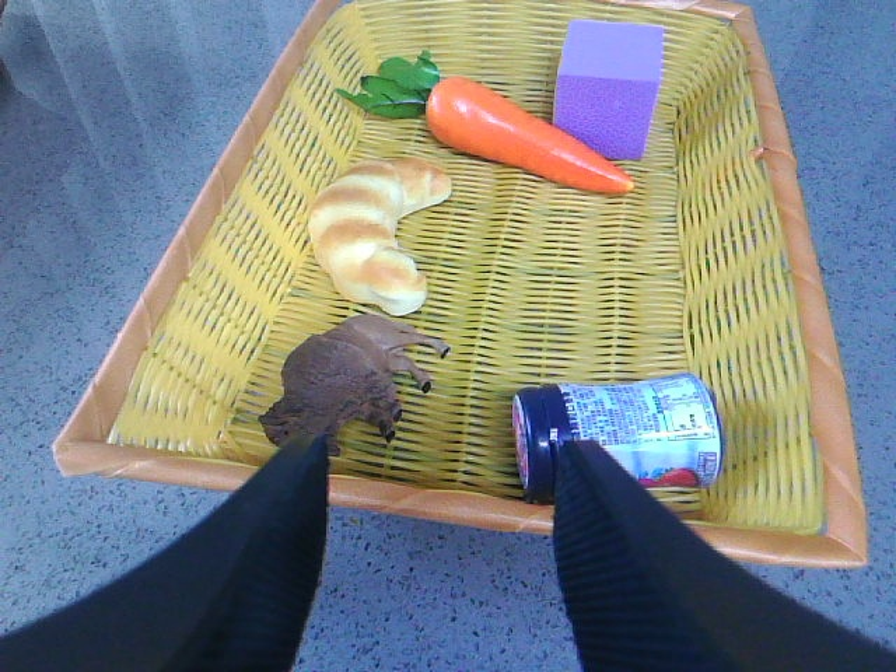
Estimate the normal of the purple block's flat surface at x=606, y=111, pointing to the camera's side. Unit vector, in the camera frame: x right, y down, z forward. x=-0.19, y=0.79, z=-0.58
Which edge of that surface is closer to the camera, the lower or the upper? The upper edge
